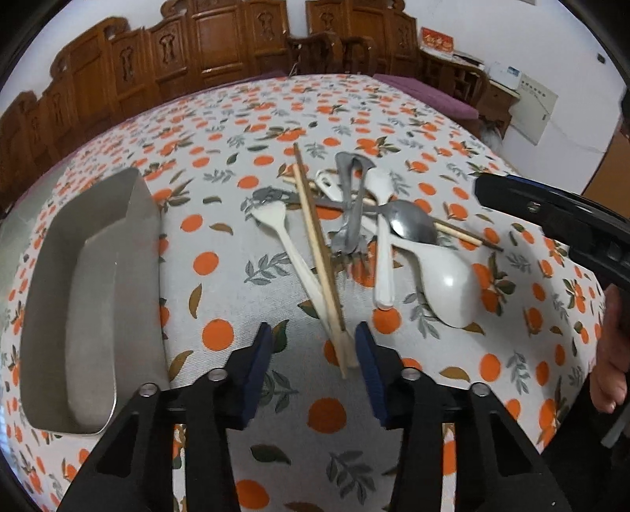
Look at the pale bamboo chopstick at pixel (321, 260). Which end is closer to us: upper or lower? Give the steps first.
Ends: upper (292, 144); lower (350, 377)
Axis, lower to upper (right, down, forward): (-0.19, -0.80, 0.57)
Result: Lower

